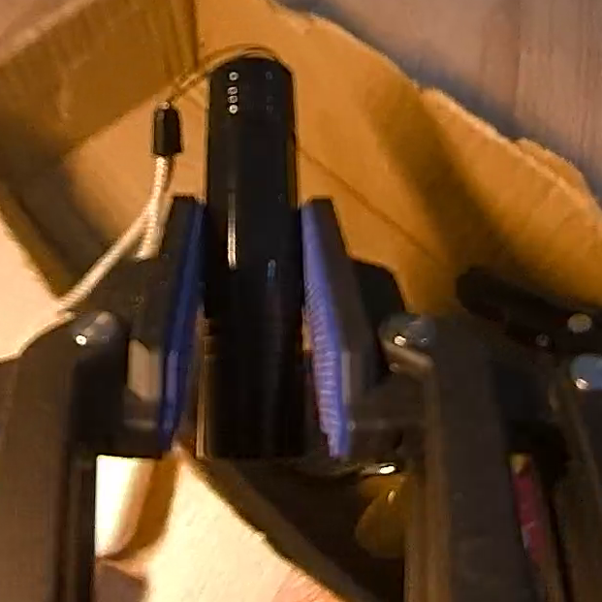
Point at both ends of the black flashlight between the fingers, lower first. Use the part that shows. (x=260, y=460) and (x=247, y=54)
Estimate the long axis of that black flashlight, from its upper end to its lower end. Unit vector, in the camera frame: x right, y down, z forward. [0.06, 0.97, -0.23]
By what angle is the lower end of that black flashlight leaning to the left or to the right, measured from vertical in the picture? 2 degrees right.
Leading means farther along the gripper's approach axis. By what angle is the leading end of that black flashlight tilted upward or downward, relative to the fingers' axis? 39 degrees up.
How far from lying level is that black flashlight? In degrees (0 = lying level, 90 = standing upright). 9 degrees.
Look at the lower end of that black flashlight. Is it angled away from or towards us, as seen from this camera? Towards.
